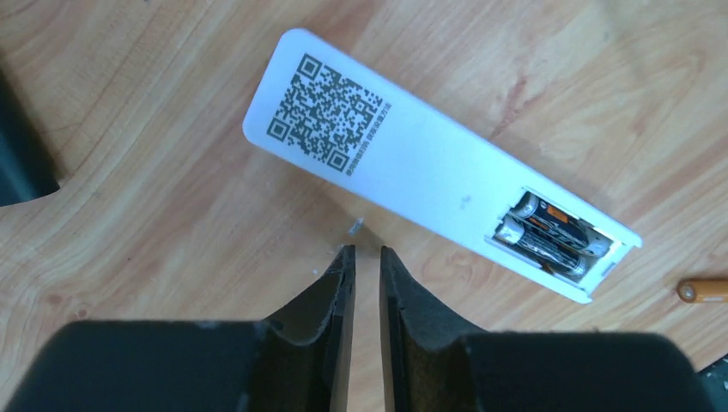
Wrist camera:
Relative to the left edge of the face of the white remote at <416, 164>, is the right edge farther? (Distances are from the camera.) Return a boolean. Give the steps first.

Normal (right, down, forward): (0.10, 0.43, -0.90)
Result: true

